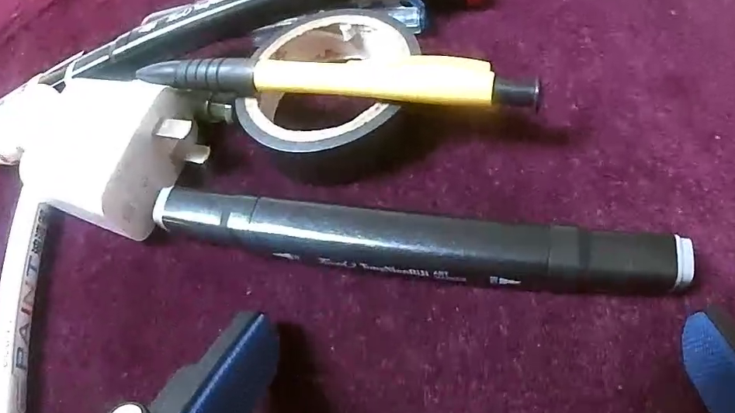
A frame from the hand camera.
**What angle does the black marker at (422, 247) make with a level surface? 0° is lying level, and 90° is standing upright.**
1 deg.

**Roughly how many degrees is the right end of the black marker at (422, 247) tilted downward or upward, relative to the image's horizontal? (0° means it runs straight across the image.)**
7 deg down.

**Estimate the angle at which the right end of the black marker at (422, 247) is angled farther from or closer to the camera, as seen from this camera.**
13 deg closer.

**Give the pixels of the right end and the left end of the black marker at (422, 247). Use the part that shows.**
(693, 270) and (154, 205)

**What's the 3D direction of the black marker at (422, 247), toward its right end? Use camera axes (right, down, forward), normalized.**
x=0.95, y=0.11, z=-0.28

